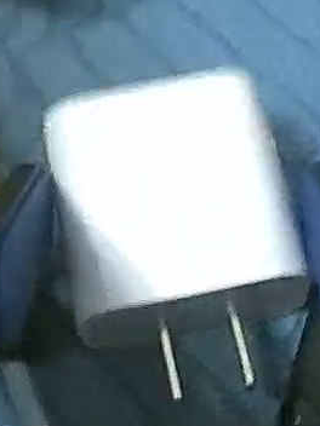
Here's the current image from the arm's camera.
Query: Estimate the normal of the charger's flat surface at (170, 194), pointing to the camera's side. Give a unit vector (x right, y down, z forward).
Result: [-0.07, -0.39, -0.92]
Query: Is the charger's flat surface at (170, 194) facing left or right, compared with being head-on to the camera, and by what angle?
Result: 4 deg left
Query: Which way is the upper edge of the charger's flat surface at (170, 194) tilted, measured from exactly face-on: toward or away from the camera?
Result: away
